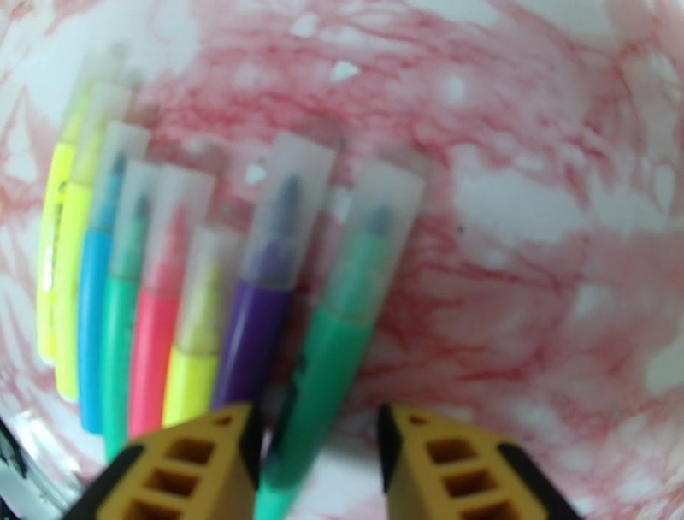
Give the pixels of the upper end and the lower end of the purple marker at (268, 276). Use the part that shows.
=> (311, 139) and (231, 413)
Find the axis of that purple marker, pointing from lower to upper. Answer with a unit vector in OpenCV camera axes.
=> (0.29, -0.96, 0.00)
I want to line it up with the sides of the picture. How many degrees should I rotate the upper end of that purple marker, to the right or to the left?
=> Turn it 16° left.
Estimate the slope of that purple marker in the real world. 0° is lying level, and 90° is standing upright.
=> 11°.
